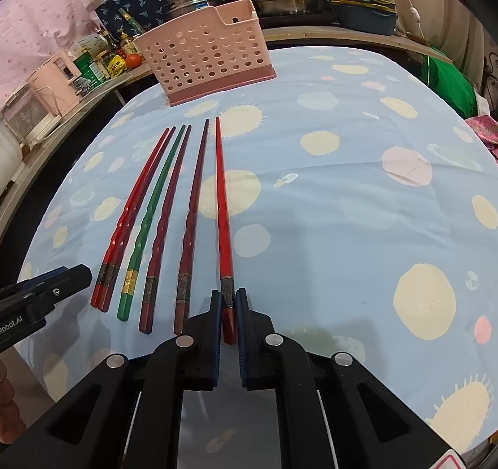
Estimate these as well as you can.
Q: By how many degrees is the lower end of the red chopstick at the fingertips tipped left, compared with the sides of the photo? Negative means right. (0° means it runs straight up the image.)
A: -3
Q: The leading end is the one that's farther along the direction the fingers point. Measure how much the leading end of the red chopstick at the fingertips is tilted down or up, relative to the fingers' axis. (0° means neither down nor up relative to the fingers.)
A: 43° up.
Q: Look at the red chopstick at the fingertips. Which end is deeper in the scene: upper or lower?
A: Upper.
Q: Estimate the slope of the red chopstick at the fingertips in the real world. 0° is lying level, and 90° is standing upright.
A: 0°.
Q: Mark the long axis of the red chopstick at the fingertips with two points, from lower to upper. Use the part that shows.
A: x=230, y=344 and x=217, y=117
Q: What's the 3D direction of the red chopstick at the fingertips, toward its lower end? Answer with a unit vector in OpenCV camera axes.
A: (0.11, 0.83, -0.55)
